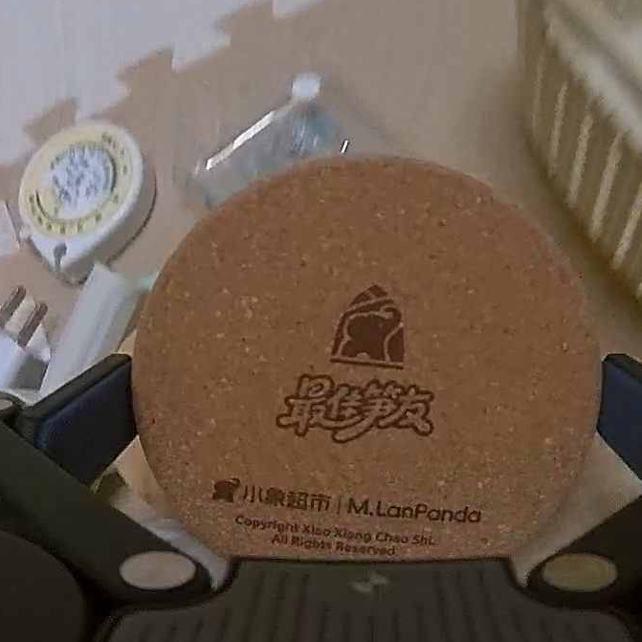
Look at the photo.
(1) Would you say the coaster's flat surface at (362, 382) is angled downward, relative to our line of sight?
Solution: Yes.
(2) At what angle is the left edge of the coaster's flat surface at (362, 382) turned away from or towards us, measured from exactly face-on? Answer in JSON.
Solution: {"direction": "away", "degrees": 2}
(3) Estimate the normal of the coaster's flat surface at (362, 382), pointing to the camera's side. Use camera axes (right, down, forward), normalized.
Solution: [-0.09, 0.07, -0.99]
